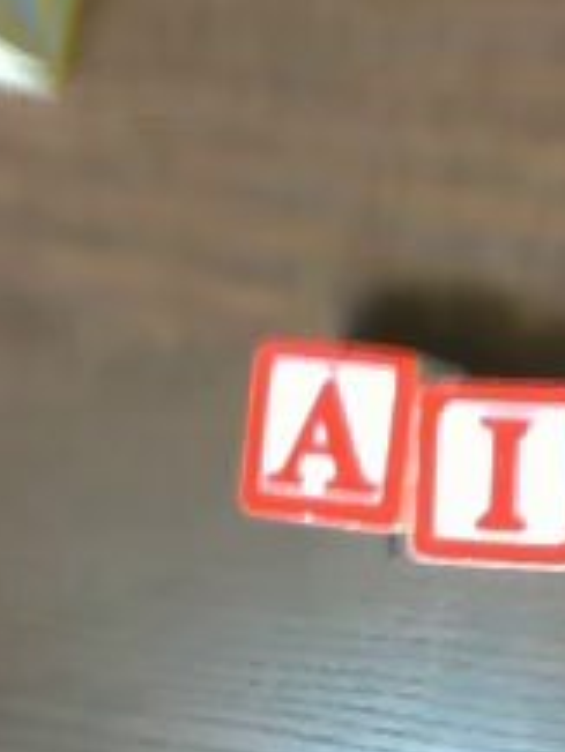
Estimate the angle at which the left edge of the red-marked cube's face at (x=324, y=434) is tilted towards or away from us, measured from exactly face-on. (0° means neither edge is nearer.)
away from us by 24 deg
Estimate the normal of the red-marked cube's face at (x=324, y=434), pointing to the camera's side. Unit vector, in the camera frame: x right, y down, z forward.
(-0.43, -0.14, -0.89)
